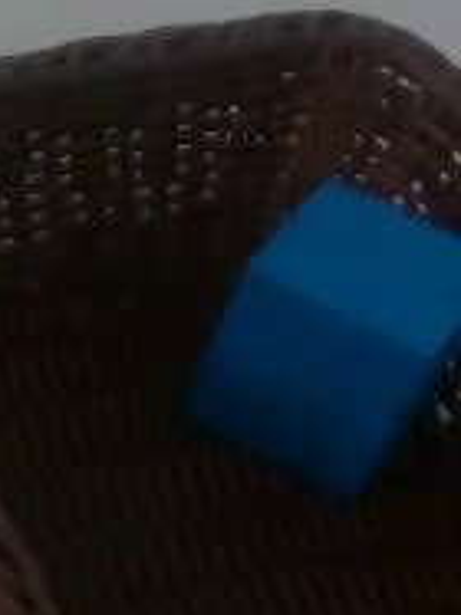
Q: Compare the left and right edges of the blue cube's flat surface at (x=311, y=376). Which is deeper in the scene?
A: The left edge.
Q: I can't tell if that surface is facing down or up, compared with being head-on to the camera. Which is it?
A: Down.
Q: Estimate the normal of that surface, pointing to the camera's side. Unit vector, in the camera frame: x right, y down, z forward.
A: (-0.46, 0.48, -0.75)
